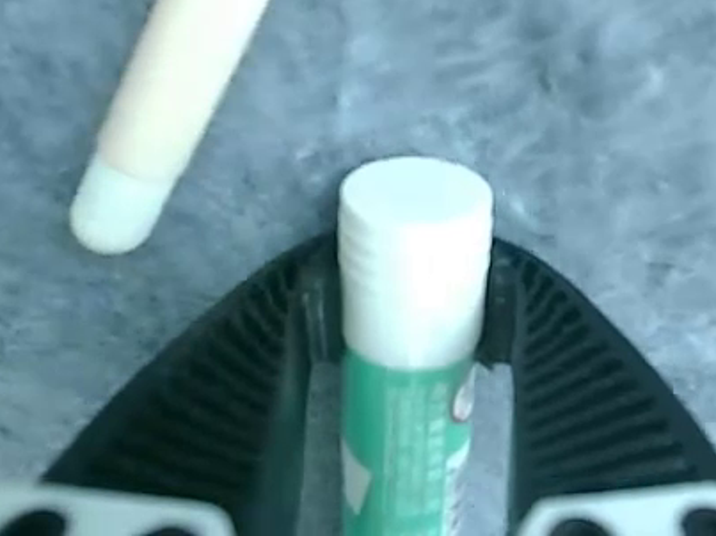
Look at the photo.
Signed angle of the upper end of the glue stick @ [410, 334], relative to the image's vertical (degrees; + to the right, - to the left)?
2
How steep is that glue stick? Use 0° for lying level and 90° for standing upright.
2 deg
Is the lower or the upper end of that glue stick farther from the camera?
Lower
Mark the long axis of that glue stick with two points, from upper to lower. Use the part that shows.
[415, 157] and [405, 535]
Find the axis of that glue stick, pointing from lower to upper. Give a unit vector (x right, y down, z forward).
(-0.01, -0.85, -0.53)
